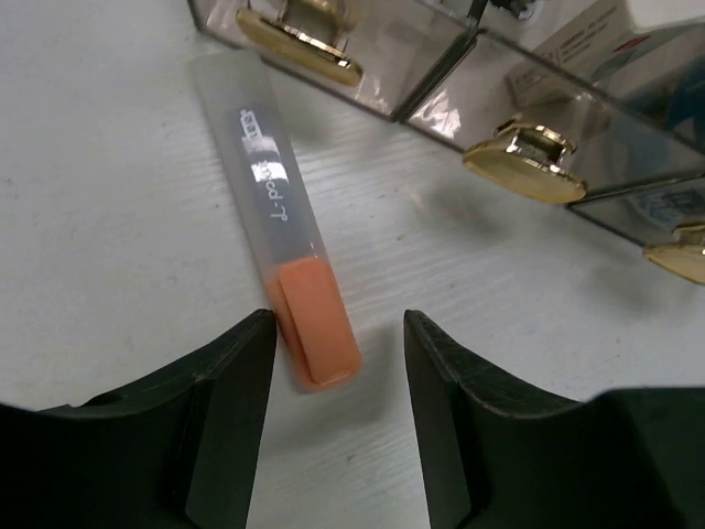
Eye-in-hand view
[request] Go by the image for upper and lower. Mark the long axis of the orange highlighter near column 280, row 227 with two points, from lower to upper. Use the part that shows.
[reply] column 336, row 385 and column 219, row 52
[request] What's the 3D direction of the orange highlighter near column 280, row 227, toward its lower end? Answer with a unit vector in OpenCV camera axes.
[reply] [0.33, 0.94, -0.03]
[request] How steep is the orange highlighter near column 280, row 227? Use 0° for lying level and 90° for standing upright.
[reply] 4°
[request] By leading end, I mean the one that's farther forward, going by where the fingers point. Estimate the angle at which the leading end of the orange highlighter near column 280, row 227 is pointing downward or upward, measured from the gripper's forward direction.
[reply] up by 38°
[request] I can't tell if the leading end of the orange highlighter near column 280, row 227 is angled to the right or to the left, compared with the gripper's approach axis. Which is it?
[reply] left
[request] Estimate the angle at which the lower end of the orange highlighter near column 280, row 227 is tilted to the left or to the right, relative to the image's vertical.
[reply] right by 19°
